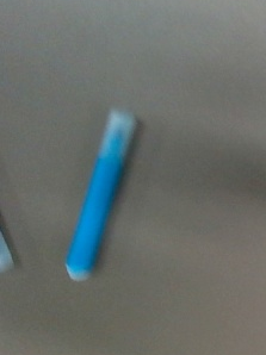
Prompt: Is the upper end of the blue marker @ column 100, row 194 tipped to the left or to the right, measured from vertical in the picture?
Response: Right

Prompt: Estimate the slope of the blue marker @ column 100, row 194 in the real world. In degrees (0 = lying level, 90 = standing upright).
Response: 2°

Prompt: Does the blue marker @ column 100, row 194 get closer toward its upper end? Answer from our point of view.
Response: Yes

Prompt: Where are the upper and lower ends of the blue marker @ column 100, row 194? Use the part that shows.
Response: column 125, row 111 and column 74, row 280

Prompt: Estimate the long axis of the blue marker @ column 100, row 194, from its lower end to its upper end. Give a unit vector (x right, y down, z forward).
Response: (0.26, -0.90, -0.35)

